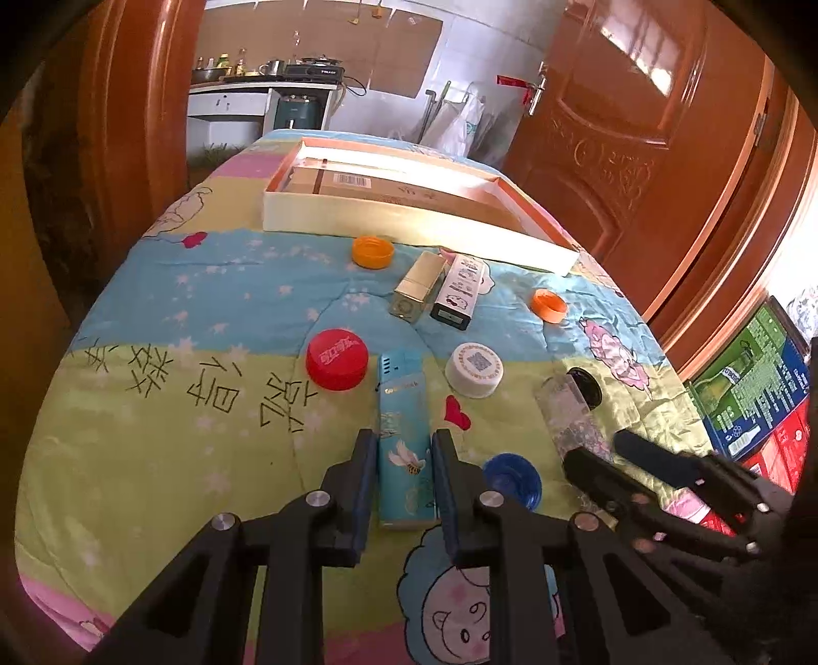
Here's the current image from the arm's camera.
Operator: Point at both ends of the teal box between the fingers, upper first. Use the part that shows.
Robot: (400, 351) and (406, 528)
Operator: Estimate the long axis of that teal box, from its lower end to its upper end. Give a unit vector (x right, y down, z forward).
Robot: [-0.04, -0.69, 0.72]
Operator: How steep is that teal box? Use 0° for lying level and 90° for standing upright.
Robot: 1°.
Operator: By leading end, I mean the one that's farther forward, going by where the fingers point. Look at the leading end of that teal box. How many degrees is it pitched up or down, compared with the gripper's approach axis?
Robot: Up by 33°.
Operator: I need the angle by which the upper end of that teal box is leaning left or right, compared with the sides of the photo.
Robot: Left by 2°.
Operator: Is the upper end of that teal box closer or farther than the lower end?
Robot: Farther.
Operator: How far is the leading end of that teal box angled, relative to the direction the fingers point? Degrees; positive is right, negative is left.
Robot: -2
